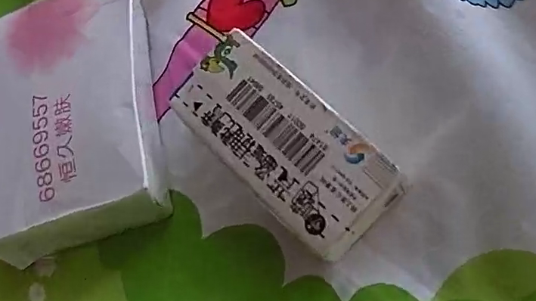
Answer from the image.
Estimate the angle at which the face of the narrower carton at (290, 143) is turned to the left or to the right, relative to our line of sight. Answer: to the left by 14 degrees
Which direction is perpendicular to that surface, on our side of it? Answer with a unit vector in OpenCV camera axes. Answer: x=-0.27, y=-0.31, z=-0.91
